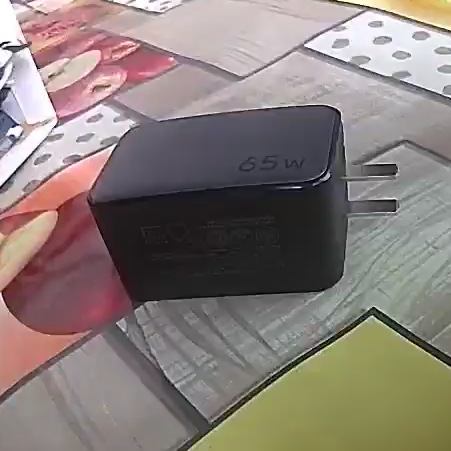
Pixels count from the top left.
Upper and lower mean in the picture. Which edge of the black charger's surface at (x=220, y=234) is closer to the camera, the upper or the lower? Upper
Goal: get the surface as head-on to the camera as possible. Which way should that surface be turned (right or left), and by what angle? Turn it right by 14°
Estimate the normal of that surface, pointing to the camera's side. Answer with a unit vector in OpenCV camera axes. [-0.19, 0.60, -0.78]
